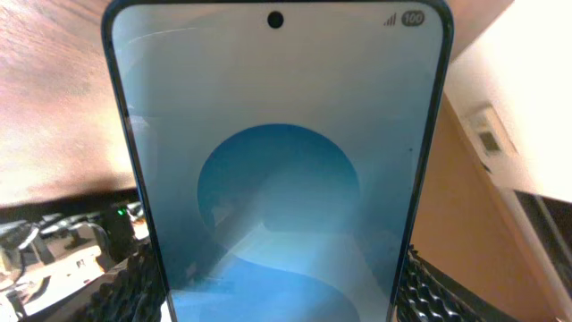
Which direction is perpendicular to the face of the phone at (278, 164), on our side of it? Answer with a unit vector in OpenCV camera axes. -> x=-0.01, y=0.39, z=-0.92
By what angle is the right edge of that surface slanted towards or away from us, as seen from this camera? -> towards by 2 degrees
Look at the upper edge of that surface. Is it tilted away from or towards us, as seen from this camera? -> towards
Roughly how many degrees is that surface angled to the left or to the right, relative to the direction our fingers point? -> 0 degrees
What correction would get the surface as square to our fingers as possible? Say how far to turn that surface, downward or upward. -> turn it down by 3 degrees
